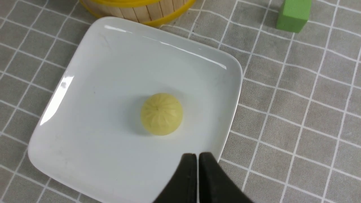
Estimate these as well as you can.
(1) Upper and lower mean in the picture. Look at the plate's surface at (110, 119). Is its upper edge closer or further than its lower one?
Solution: Further.
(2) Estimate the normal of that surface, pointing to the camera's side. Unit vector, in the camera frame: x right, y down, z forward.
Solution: [-0.07, -0.26, -0.96]
